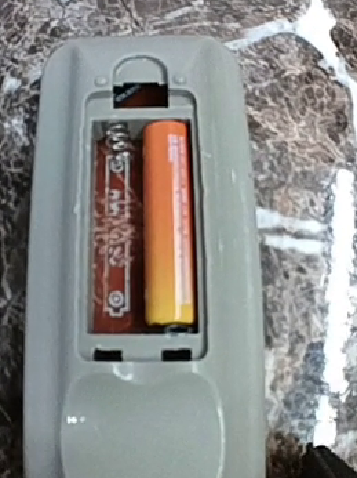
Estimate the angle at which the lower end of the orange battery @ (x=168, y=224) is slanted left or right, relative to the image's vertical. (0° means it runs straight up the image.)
2 degrees right
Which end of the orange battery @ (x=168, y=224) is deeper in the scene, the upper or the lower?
Upper
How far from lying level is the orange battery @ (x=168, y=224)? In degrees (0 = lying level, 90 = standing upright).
1 degree
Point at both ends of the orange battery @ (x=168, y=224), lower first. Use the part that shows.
(x=170, y=327) and (x=164, y=121)
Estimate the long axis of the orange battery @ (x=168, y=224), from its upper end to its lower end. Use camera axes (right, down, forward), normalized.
(0.03, 0.97, -0.25)
